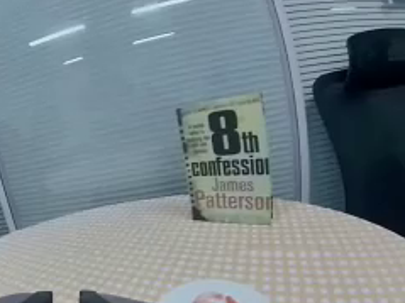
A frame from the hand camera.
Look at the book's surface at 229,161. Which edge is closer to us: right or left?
the right edge
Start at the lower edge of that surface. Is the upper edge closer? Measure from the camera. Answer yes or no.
yes
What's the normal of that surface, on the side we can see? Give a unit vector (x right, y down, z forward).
x=-0.31, y=0.22, z=-0.93
